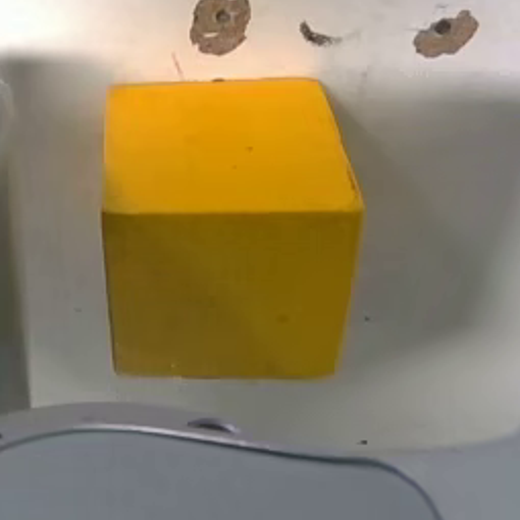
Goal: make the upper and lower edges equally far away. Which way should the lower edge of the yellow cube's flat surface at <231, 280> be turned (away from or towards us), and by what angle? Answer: turn it towards us by 36 degrees
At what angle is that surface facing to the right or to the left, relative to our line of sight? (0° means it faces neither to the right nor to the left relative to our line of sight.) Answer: to the right by 12 degrees
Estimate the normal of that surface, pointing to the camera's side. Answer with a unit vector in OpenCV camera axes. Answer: x=0.20, y=0.55, z=-0.81
